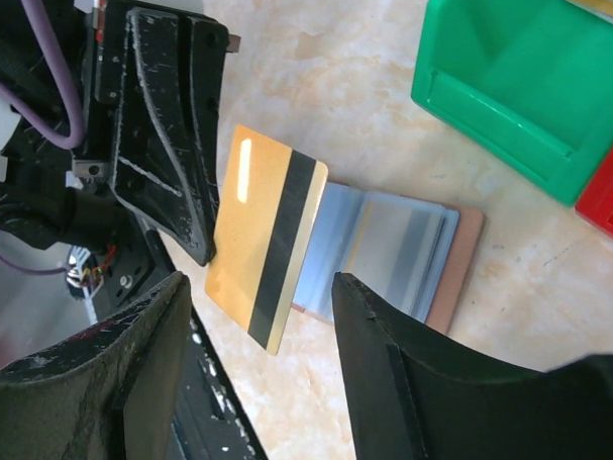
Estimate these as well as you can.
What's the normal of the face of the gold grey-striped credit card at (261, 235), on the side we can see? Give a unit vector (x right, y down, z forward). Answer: [-0.67, 0.10, -0.73]
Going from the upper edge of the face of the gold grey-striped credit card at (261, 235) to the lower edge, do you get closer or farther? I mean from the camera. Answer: farther
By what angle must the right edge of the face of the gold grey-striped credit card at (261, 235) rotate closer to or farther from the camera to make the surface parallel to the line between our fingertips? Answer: turn it 47° farther from the camera
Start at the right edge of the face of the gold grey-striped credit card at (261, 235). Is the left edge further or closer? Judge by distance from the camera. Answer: further
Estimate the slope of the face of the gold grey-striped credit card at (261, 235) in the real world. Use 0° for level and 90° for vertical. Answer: 22°
